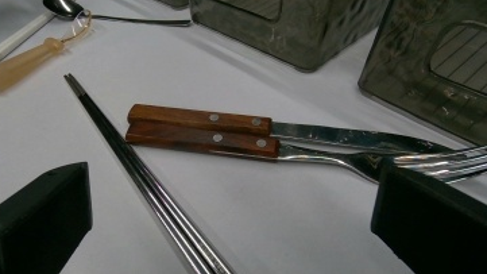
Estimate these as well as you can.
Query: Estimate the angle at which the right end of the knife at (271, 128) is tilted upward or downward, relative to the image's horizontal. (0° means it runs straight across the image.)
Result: 7 degrees down
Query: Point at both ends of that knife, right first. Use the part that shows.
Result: (450, 150) and (128, 111)
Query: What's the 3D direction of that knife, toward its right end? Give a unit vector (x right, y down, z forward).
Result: [0.99, 0.13, -0.03]
